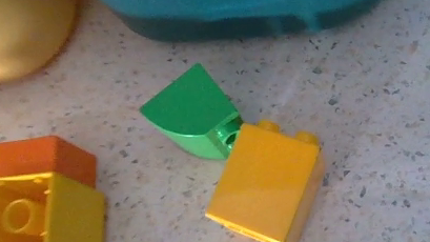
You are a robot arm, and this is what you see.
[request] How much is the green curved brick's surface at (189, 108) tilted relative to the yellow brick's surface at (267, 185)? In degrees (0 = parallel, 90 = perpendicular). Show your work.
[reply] Normal (right, down, forward): x=-0.28, y=-0.37, z=-0.88
Other normal: x=-0.28, y=-0.38, z=-0.88
Result: 1 degree
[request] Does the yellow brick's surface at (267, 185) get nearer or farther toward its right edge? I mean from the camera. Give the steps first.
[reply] Normal (right, down, forward): x=-0.28, y=-0.38, z=-0.88
Result: nearer
